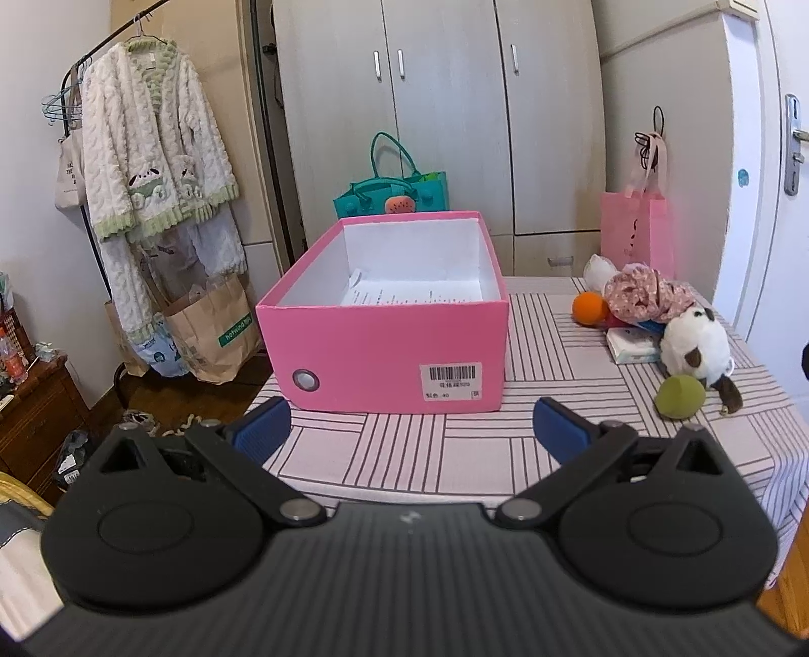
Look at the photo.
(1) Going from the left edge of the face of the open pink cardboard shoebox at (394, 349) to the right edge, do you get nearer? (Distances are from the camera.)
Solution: Yes.
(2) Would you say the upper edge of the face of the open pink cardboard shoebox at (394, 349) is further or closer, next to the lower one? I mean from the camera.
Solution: Closer.
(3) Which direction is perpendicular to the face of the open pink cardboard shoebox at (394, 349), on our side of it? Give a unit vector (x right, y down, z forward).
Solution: (-0.12, 0.52, -0.85)
